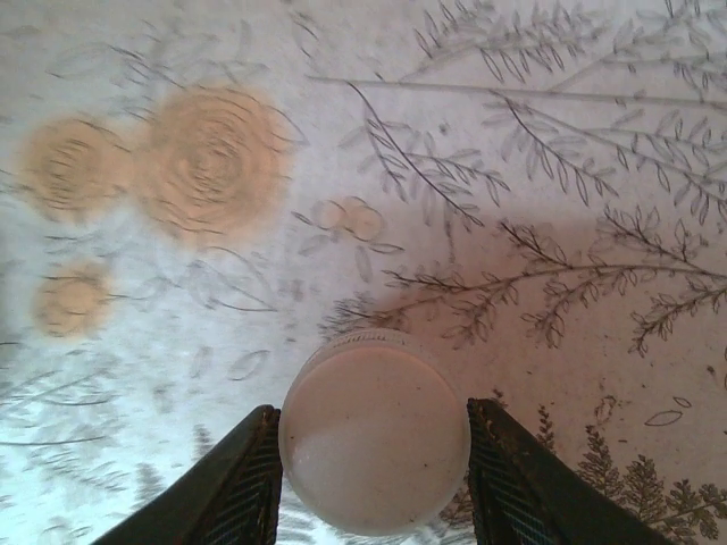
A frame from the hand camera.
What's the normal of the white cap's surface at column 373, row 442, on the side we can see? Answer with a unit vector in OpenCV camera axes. (-0.04, -0.06, -1.00)
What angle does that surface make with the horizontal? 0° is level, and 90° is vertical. 2 degrees
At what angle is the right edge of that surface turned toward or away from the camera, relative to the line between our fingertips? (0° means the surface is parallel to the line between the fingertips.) 1 degree toward
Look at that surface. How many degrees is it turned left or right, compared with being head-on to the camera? 1 degree left
